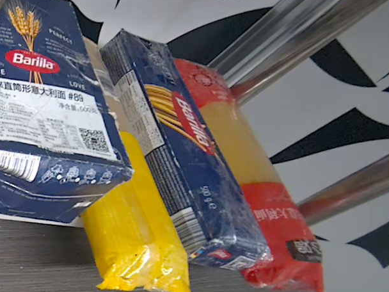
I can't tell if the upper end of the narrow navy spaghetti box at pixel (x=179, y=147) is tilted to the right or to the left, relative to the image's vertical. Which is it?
Left.
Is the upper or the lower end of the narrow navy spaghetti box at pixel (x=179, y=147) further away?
Upper.
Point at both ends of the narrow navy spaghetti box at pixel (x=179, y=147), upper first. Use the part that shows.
(x=122, y=29) and (x=238, y=270)
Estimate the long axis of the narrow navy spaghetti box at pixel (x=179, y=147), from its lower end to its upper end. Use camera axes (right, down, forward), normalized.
x=-0.37, y=-0.78, z=0.51
